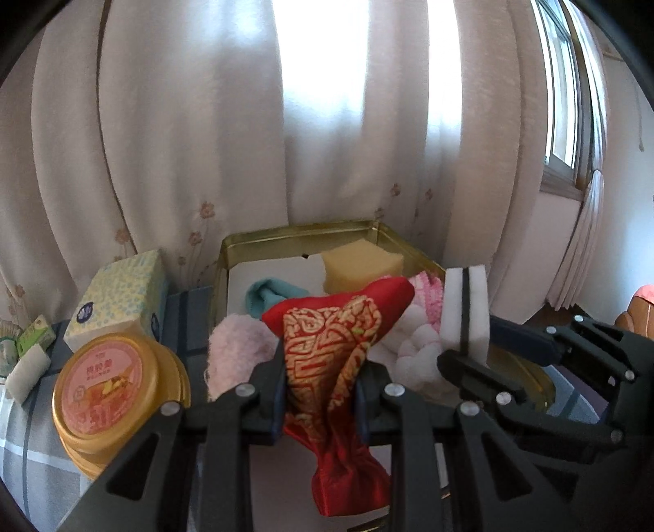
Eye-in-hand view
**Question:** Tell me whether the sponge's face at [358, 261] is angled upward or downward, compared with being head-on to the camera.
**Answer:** up

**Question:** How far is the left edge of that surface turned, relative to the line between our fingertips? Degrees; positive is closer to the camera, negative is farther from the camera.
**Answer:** -2

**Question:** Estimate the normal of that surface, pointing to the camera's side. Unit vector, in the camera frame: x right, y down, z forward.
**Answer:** x=-0.01, y=-0.82, z=-0.57

